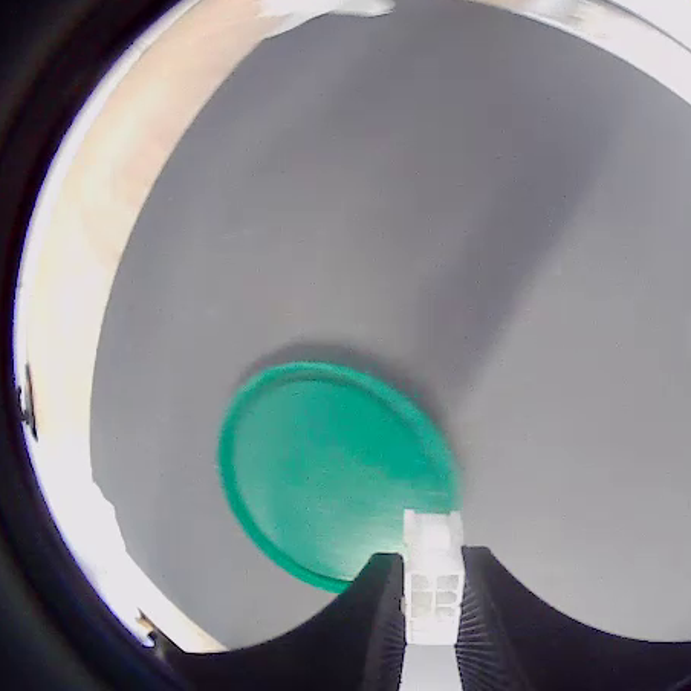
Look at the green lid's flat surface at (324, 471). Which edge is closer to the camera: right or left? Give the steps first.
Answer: Normal (right, down, forward): x=-0.30, y=0.00, z=-0.95
Result: right
